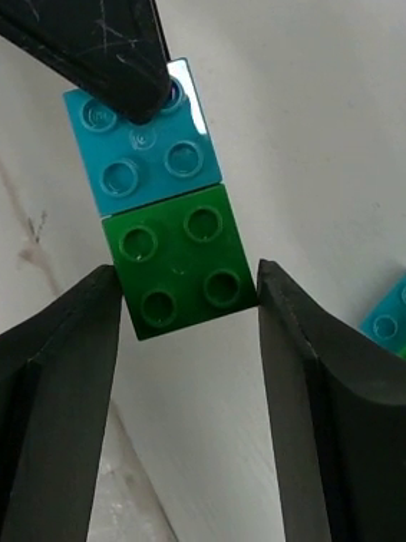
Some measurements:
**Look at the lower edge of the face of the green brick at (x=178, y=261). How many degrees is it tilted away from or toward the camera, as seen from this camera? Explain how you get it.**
Normal (right, down, forward): x=0.04, y=0.14, z=-0.99
Result: 7° away

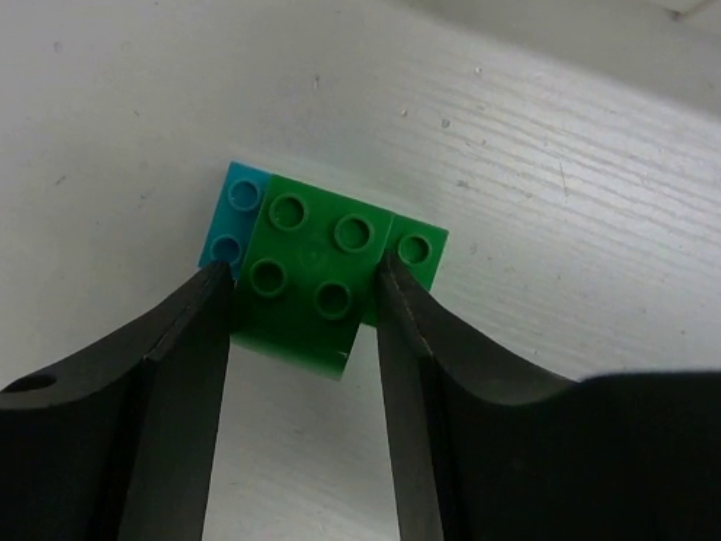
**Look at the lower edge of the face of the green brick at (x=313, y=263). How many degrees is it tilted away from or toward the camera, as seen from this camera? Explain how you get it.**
Normal (right, down, forward): x=0.04, y=0.04, z=-1.00
Result: 2° away

